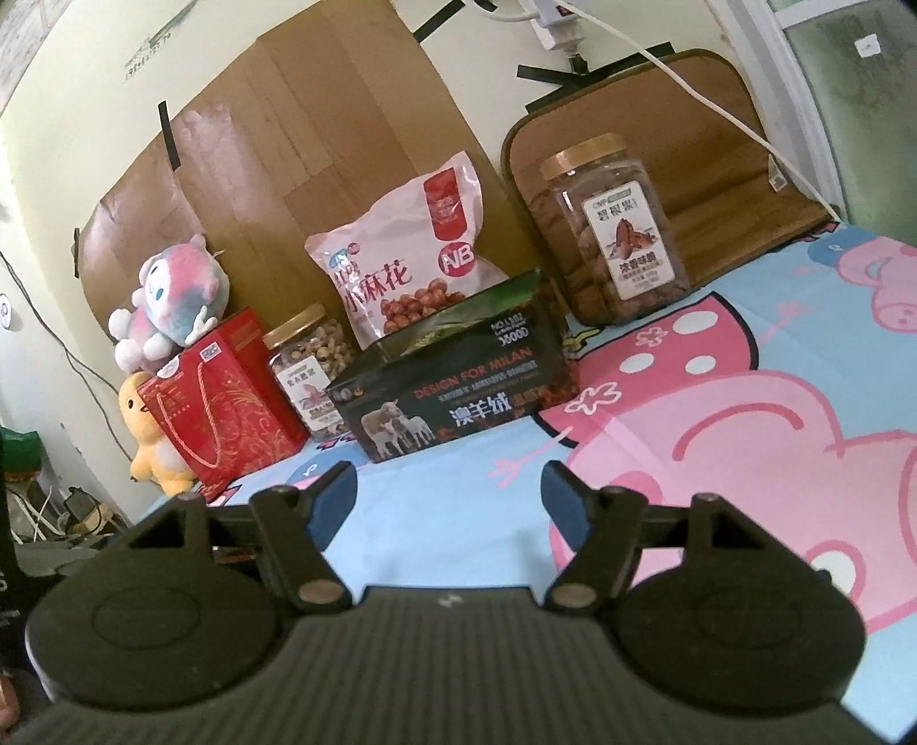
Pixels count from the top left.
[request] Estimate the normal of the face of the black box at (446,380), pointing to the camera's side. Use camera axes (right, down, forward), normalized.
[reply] [-0.21, 0.42, -0.88]
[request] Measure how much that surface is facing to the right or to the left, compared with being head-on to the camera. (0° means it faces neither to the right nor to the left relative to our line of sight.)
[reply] 15° to the left
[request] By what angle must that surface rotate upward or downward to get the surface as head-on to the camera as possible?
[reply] turn it 27° upward
